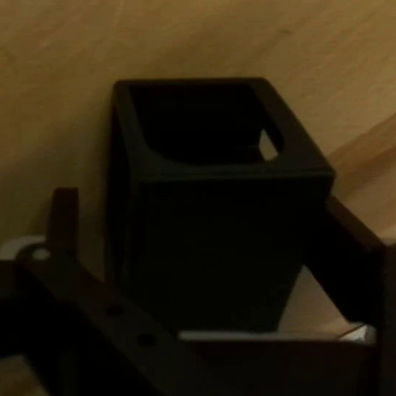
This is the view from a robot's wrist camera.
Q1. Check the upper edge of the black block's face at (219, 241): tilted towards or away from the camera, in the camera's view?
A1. towards the camera

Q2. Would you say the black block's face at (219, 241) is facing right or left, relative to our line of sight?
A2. right

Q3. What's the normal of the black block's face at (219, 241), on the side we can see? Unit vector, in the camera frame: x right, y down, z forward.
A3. x=0.22, y=0.65, z=-0.73

